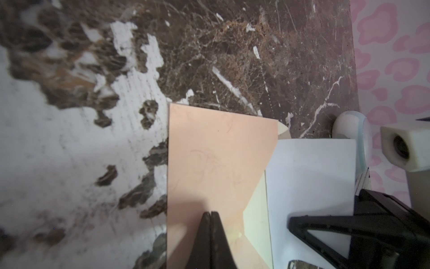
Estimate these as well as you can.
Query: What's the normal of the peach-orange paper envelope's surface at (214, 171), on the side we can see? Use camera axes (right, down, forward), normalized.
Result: (0.62, -0.04, -0.79)
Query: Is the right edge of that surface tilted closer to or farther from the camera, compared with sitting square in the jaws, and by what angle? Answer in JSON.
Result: {"direction": "farther", "degrees": 35}
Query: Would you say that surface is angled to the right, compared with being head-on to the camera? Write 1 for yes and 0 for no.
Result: 1
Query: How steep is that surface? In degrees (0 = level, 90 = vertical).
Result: 1°.
